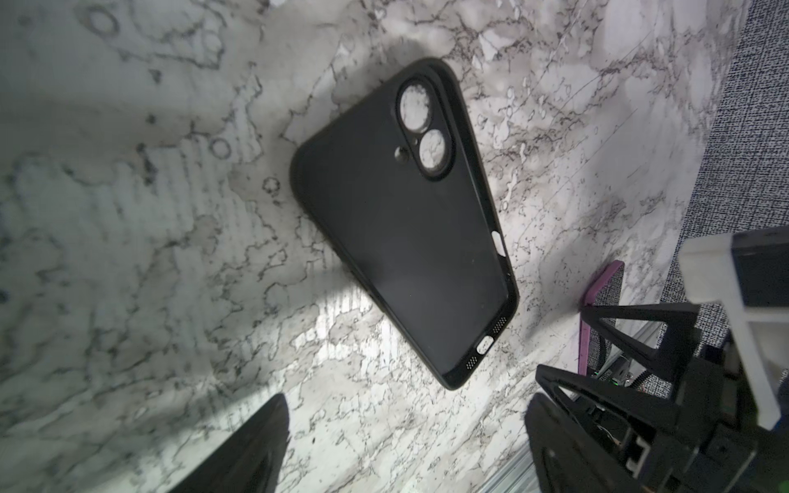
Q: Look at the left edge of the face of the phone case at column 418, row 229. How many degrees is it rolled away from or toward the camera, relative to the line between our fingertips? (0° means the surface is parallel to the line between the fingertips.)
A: toward the camera by 34°
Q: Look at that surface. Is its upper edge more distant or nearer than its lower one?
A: nearer
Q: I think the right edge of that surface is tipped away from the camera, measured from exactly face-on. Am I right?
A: yes
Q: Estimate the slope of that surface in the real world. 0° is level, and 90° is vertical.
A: 0°
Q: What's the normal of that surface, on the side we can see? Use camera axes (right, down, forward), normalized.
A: (0.55, 0.24, -0.80)
